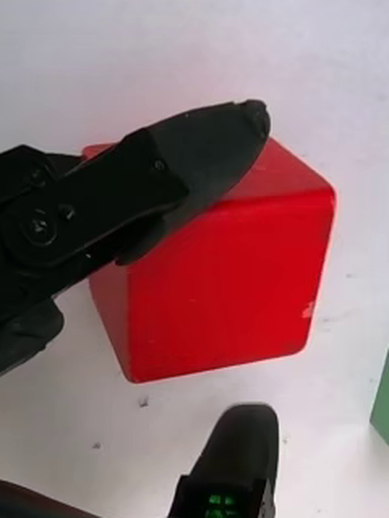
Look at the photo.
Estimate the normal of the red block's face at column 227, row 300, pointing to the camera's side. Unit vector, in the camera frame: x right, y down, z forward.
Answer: x=0.33, y=0.52, z=-0.79
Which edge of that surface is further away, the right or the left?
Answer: the right edge
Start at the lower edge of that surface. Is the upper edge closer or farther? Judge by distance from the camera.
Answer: closer
